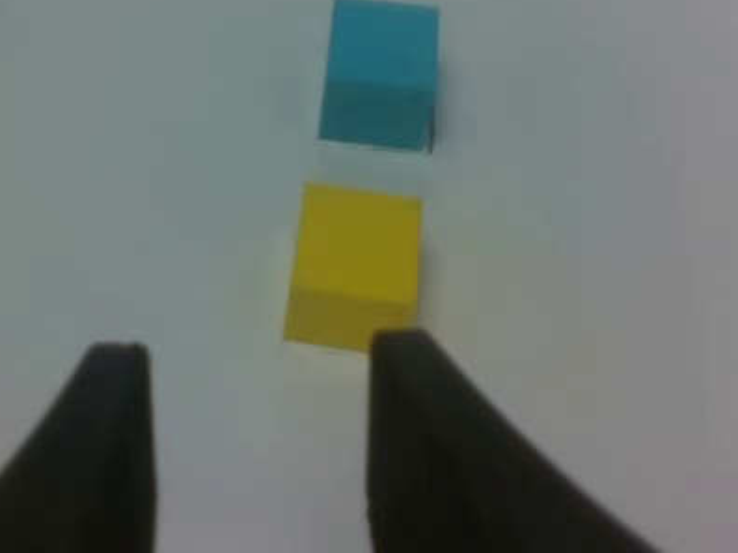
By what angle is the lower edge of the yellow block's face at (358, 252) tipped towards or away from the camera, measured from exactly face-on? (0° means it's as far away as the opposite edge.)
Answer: 29 deg towards
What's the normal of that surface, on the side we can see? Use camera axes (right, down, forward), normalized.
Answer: [0.12, -0.47, -0.87]
